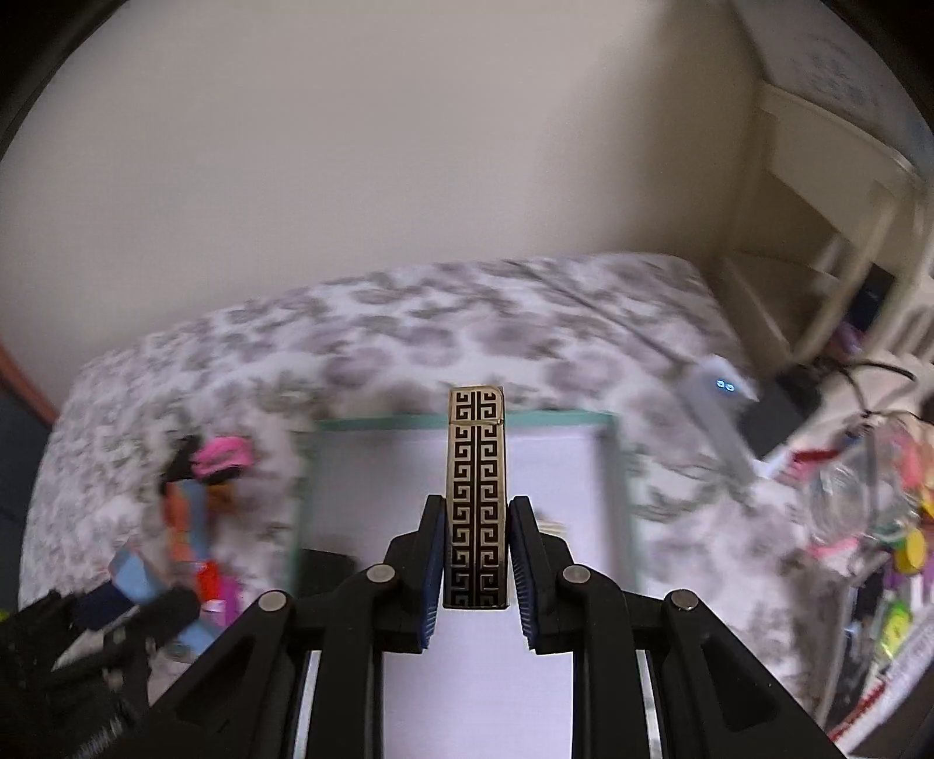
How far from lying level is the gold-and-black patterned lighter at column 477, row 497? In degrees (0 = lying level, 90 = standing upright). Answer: 4°
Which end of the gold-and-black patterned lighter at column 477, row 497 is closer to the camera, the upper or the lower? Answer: Lower
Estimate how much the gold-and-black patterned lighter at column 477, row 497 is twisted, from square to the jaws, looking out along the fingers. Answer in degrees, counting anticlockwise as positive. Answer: 0
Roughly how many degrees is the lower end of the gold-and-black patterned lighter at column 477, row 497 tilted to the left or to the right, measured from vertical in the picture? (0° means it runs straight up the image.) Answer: 0°
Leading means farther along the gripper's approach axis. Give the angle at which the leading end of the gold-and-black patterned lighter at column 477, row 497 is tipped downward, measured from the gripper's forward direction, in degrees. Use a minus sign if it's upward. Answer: -47
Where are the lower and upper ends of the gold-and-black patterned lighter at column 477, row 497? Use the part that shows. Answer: column 477, row 608 and column 476, row 386
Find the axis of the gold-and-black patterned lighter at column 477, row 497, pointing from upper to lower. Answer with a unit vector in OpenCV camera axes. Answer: (-0.01, 0.84, -0.55)
